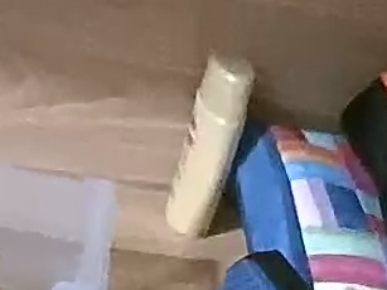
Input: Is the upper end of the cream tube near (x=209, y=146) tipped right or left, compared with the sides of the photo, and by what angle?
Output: right by 17 degrees
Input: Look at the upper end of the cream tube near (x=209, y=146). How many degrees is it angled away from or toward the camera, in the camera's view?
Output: toward by 30 degrees
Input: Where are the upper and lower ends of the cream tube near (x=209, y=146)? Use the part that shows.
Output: (x=234, y=57) and (x=181, y=234)
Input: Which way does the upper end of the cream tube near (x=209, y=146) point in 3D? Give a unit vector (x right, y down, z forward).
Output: [0.24, -0.84, -0.49]
